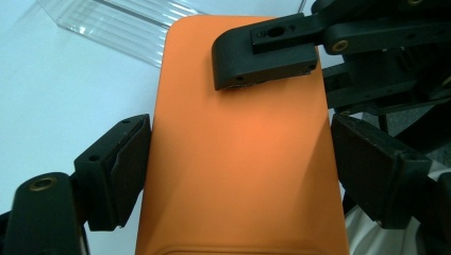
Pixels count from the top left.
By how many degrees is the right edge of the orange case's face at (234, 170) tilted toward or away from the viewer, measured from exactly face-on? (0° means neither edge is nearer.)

3 deg away from the viewer

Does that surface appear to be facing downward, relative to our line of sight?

No

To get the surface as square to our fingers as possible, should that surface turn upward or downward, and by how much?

Turn it 39 deg downward

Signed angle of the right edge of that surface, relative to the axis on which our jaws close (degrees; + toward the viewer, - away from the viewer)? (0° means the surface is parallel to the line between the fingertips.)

-1

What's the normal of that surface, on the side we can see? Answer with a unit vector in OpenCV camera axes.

[0.02, -0.37, -0.93]

